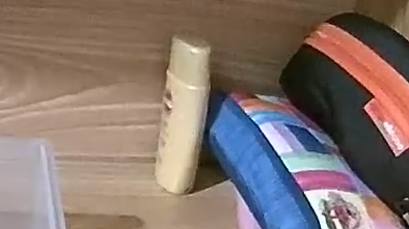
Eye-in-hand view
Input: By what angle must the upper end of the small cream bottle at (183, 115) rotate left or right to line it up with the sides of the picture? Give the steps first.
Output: Ends: upper (189, 37); lower (174, 193)
Result: turn it left by 5 degrees
